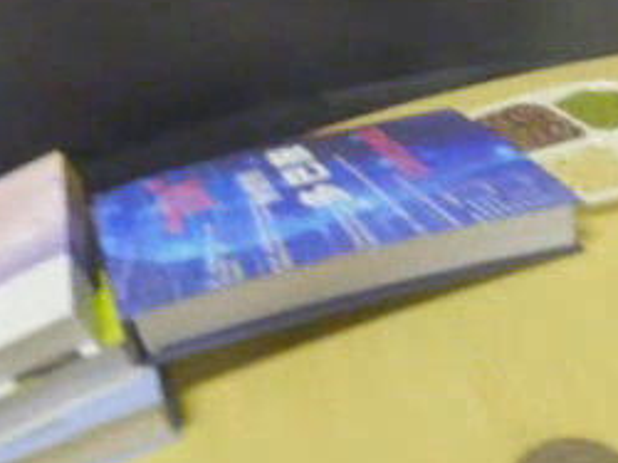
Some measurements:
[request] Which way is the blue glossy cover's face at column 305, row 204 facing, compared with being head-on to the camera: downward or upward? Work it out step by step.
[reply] Normal (right, down, forward): (-0.20, -0.85, -0.49)
Result: Up.
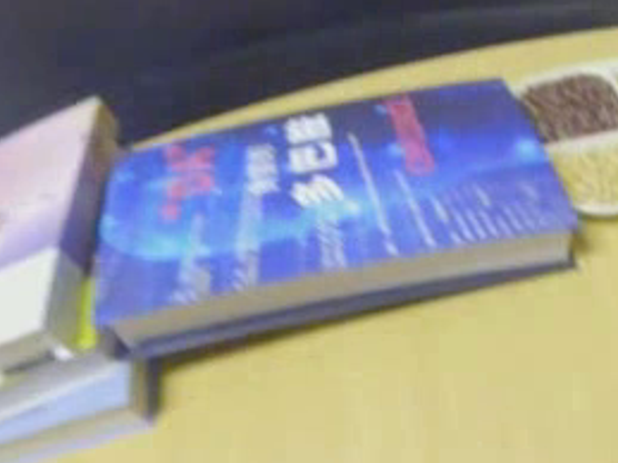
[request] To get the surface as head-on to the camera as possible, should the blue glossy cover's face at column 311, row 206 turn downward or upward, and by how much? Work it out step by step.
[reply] Normal (right, down, forward): (-0.24, -0.71, -0.66)
Result: Turn it down by 49°.
